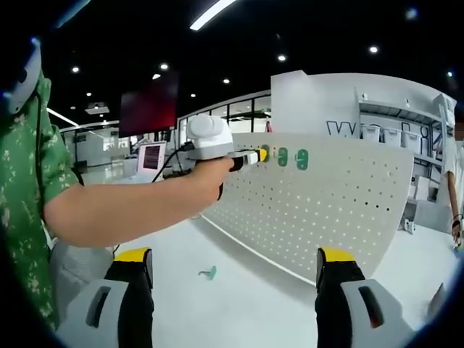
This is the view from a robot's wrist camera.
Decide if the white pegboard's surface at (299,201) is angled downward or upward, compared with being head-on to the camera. Downward
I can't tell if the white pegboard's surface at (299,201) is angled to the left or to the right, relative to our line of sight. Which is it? To the left
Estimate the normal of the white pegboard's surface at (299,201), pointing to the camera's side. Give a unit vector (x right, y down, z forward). [-0.76, 0.12, -0.64]
